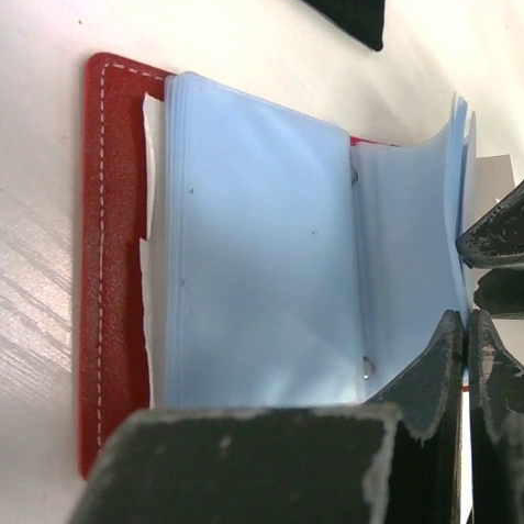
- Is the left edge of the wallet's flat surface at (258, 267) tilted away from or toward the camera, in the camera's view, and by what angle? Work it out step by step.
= Normal (right, down, forward): [0.52, -0.07, -0.85]
Result: 31° toward
